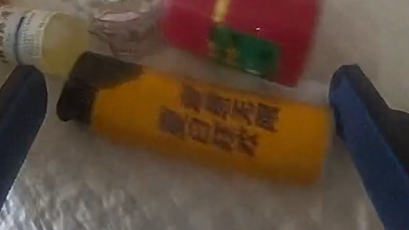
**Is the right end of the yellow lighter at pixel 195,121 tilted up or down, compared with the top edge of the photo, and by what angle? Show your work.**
Ends: right 329,150; left 64,80
Result: 15° down

